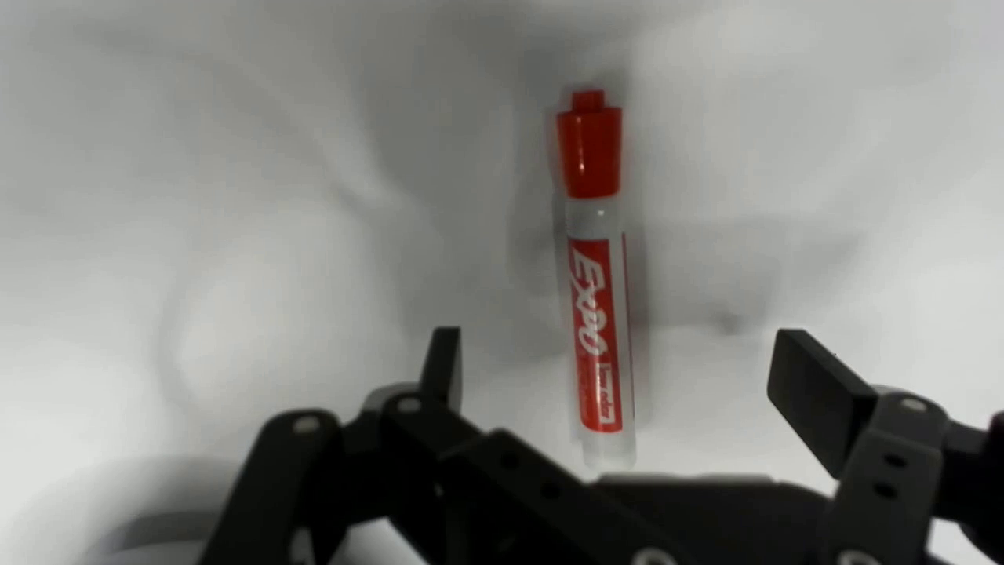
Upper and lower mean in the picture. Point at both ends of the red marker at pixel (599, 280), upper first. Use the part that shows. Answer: (586, 91) and (611, 469)
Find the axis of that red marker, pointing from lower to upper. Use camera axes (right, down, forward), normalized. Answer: x=-0.12, y=-0.94, z=-0.31
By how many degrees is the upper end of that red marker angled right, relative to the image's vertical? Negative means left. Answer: -4
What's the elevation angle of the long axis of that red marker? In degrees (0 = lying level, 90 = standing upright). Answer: 3 degrees
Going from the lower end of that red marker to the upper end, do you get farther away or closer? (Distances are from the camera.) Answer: closer
